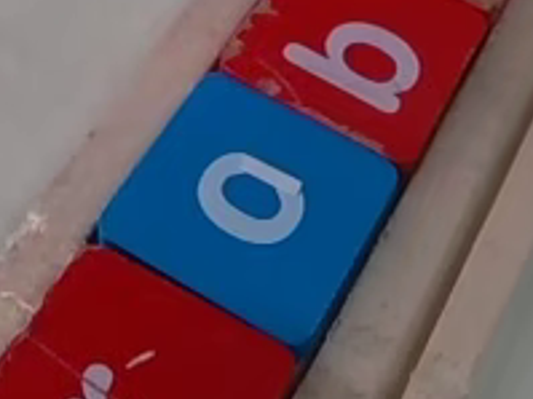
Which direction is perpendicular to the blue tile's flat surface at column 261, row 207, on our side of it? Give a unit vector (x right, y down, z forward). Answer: (0.13, -0.48, -0.87)
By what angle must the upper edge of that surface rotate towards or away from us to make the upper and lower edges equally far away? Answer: Turn it towards us by 29°.
